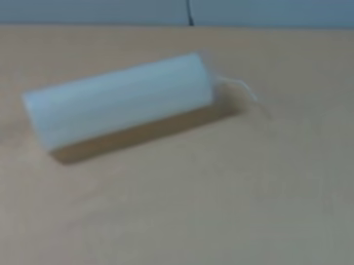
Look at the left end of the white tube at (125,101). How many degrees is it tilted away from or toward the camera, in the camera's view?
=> 6 deg toward
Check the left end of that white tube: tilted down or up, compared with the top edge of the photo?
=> Down
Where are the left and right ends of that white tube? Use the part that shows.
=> (33,126) and (211,77)
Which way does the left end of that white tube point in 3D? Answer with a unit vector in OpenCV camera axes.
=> x=-0.94, y=0.31, z=-0.17
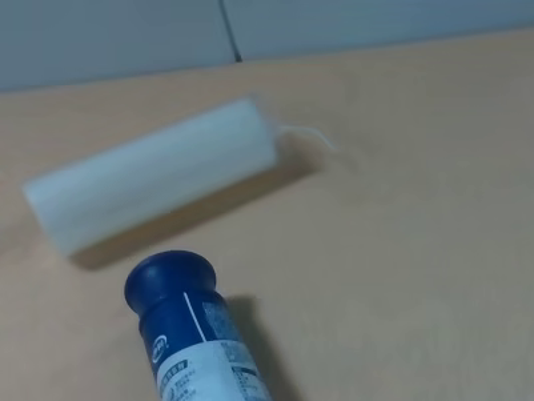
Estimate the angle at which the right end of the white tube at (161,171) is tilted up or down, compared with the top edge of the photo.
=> 22 deg up
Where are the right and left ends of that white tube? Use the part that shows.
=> (274,124) and (39,221)
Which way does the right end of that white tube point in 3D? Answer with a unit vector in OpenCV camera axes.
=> x=0.90, y=-0.41, z=0.15
